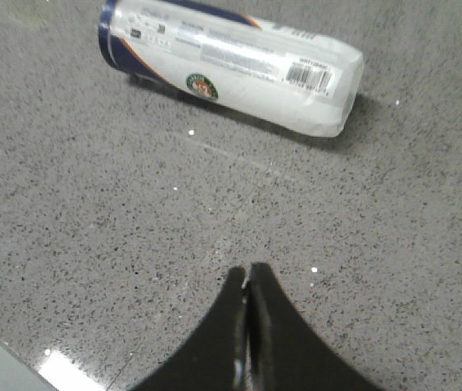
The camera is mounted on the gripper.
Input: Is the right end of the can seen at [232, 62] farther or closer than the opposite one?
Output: Closer.
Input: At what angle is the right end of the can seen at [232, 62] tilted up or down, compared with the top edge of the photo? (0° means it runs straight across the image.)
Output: Down by 16 degrees.
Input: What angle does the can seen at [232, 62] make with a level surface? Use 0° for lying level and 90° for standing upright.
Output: 1 degree.
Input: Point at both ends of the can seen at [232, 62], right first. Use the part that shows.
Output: [355, 97] and [99, 23]
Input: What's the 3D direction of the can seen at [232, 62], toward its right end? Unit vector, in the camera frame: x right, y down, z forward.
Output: x=0.91, y=0.33, z=-0.26
